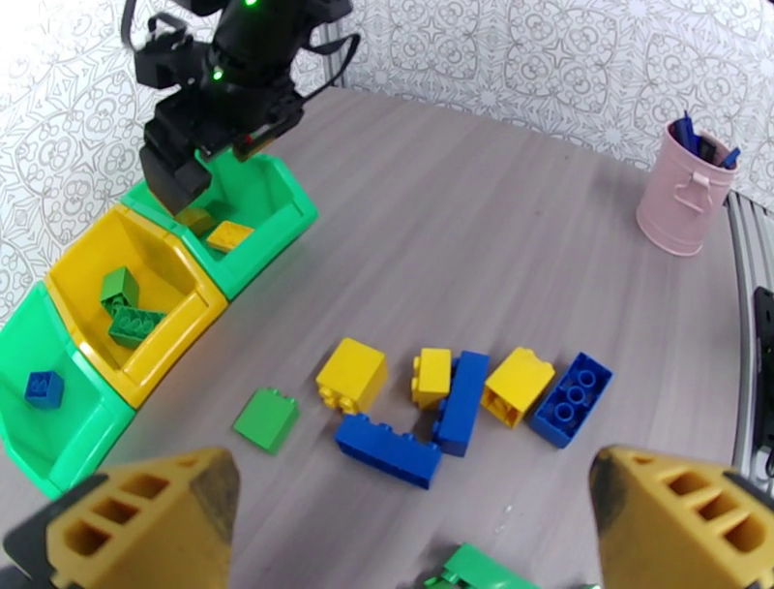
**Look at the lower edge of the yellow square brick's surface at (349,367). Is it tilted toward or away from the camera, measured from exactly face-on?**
toward

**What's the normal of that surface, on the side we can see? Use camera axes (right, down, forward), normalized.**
x=-0.06, y=-0.62, z=-0.78

